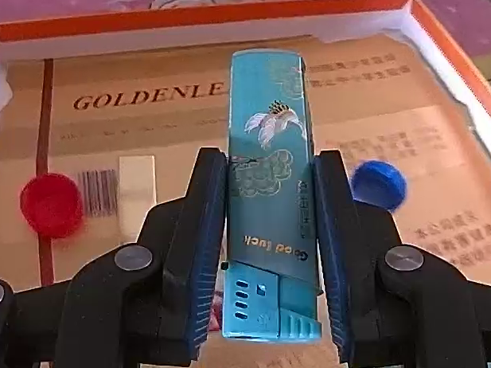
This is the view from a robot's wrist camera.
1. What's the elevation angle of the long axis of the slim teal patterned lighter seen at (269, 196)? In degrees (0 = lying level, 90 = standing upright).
13°.
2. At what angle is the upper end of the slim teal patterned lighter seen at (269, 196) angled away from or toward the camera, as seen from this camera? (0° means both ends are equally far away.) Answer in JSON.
{"direction": "away", "degrees": 22}
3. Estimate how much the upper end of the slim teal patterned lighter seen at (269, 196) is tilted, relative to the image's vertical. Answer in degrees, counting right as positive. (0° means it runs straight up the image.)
-1
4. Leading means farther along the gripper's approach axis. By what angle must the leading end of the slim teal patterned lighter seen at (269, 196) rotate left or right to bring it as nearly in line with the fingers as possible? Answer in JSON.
{"turn": "right", "degrees": 1}
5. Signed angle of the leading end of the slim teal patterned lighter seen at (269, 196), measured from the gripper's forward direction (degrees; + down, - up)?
-36
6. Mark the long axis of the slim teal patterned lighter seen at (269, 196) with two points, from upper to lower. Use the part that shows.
(267, 49) and (271, 342)
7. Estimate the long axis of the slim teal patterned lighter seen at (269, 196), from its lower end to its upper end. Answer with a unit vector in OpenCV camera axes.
x=0.01, y=-0.93, z=0.37
